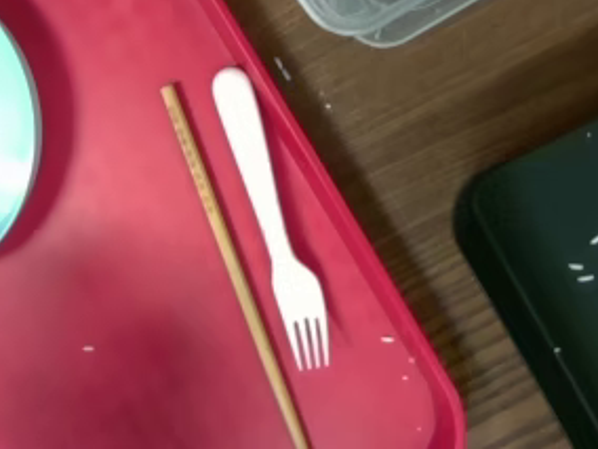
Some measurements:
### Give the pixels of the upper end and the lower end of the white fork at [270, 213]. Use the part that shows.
[226, 69] and [318, 368]

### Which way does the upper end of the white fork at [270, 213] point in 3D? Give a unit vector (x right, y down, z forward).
(-0.29, -0.94, -0.20)

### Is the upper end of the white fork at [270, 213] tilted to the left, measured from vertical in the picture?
Yes

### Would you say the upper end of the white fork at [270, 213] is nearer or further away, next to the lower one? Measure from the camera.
Nearer

